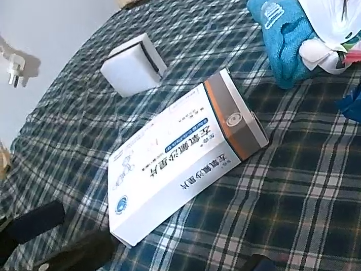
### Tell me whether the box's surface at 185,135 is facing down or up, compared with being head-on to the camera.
up

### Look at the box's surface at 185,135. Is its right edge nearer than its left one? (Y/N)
Y

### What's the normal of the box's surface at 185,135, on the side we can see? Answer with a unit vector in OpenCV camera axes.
(-0.56, -0.63, -0.54)

